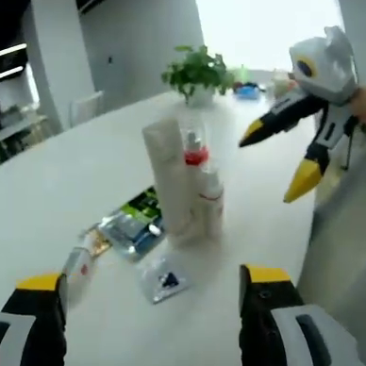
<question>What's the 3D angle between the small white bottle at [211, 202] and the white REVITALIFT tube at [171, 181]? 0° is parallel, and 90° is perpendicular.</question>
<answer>3°.</answer>
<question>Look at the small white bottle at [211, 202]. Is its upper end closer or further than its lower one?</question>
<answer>Closer.</answer>
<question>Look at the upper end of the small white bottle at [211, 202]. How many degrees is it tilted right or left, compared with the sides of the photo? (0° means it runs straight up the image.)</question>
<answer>1° left.</answer>
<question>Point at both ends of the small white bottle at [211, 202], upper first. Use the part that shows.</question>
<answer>[209, 166] and [211, 238]</answer>
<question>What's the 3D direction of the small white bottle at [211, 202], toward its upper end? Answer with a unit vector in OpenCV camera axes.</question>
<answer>x=-0.11, y=-0.85, z=-0.51</answer>
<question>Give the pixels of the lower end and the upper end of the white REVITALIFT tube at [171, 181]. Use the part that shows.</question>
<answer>[181, 242] and [159, 120]</answer>
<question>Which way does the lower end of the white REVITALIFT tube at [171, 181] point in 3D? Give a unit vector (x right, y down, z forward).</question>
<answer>x=0.12, y=0.82, z=0.55</answer>
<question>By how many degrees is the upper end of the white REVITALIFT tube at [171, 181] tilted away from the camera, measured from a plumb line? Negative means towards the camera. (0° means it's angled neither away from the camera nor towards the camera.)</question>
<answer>0</answer>
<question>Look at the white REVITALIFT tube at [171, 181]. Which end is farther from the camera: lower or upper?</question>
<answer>Lower.</answer>
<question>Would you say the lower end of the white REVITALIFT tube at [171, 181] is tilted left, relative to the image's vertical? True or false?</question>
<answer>False.</answer>
